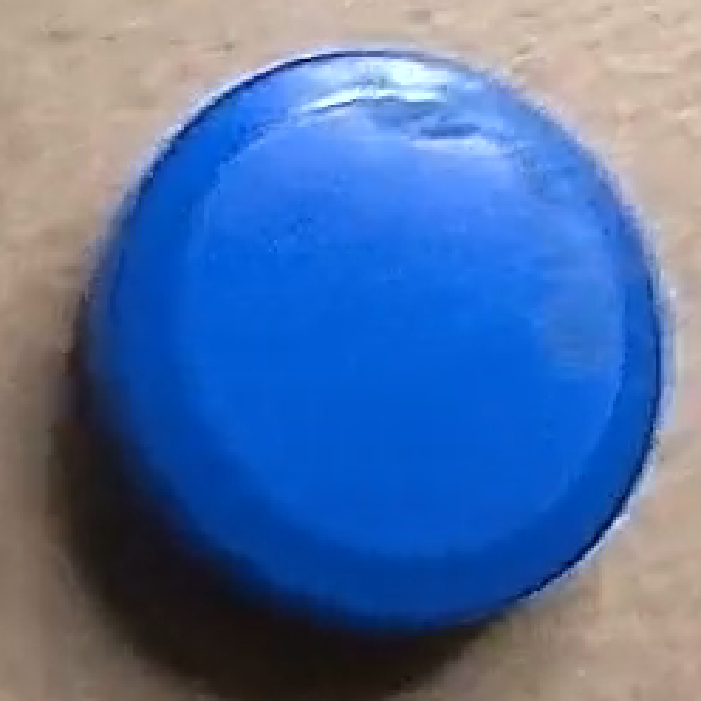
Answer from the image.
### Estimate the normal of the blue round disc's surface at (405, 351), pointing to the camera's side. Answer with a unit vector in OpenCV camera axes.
x=0.27, y=-0.18, z=-0.94

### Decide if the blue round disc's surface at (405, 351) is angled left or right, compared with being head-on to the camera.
right

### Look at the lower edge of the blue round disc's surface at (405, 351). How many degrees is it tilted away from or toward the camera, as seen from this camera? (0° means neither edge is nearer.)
toward the camera by 11 degrees

